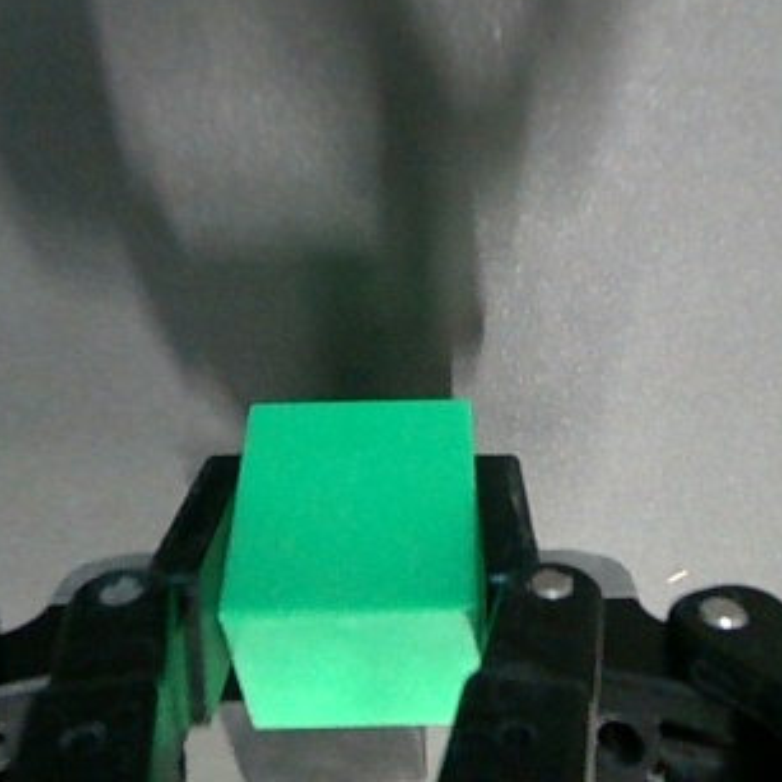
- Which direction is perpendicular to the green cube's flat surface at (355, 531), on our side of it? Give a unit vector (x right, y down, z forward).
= [-0.04, -0.62, -0.78]
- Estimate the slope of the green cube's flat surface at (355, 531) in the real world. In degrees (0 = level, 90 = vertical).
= 86 degrees
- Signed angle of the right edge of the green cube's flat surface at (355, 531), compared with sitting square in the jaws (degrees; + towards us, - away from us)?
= 0
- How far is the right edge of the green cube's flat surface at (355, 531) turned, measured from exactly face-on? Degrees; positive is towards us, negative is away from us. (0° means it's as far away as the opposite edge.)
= 5
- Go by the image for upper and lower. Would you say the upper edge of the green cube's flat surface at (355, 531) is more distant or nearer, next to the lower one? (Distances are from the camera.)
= more distant
